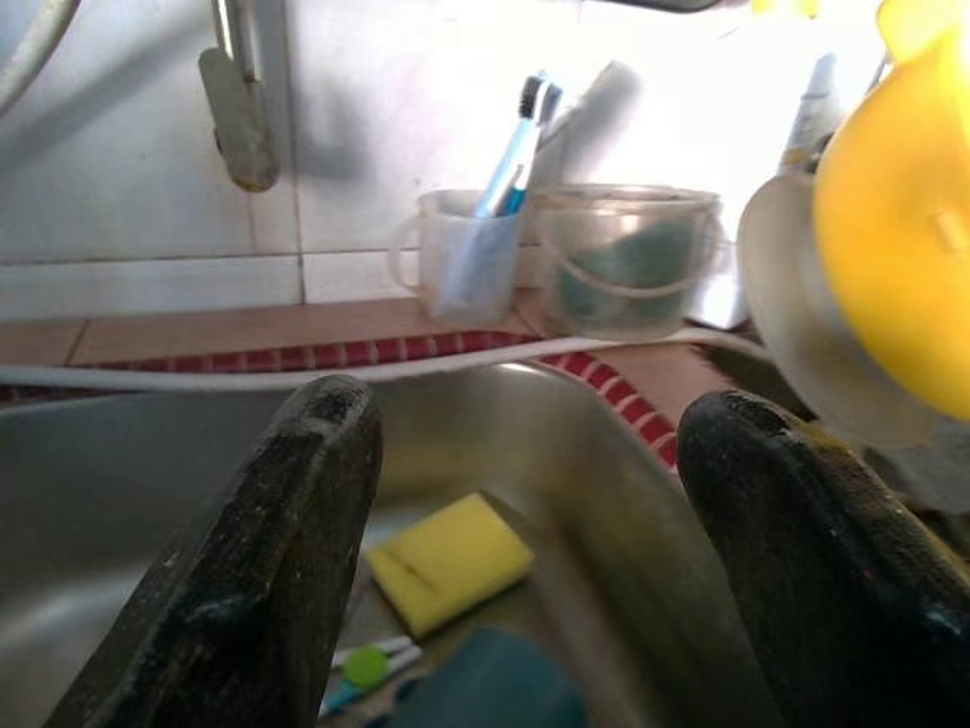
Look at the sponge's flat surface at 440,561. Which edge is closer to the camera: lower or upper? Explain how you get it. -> Normal (right, down, forward): (0.05, -0.80, -0.60)
Result: The lower edge
